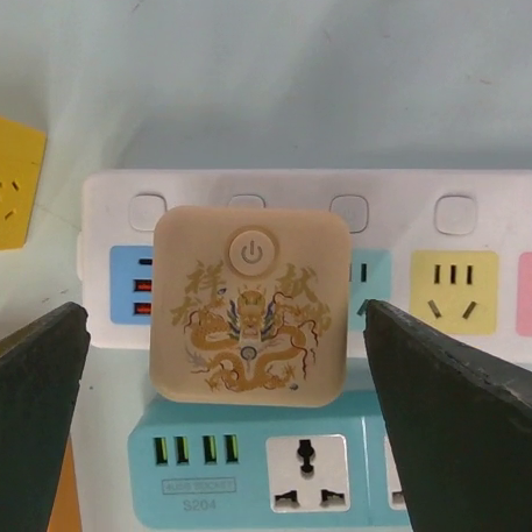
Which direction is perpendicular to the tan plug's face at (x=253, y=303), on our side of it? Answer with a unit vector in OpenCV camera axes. (-0.03, 0.02, -1.00)
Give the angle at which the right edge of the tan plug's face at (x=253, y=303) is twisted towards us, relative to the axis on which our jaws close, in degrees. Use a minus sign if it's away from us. 6
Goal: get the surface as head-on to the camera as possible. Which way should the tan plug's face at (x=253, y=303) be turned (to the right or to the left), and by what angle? turn it right by 3°
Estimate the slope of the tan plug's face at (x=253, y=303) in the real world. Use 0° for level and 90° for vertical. 3°
